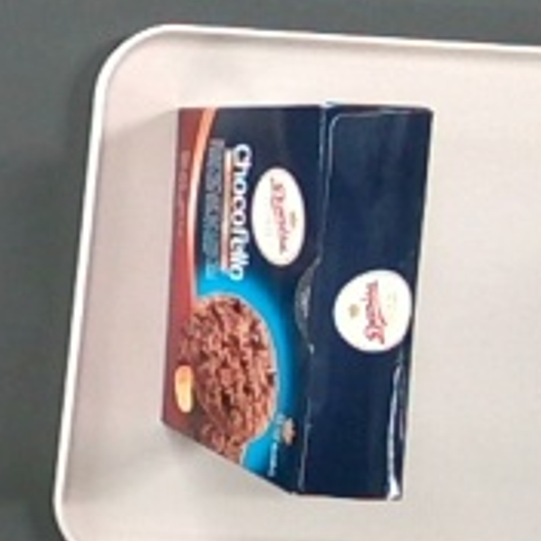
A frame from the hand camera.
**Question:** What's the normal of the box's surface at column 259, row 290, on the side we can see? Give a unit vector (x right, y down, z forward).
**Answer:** x=-0.87, y=-0.01, z=-0.49

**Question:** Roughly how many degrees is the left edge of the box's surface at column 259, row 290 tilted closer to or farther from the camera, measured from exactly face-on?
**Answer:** farther by 61 degrees

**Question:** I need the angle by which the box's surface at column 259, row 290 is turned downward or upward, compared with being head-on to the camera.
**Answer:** 0 degrees

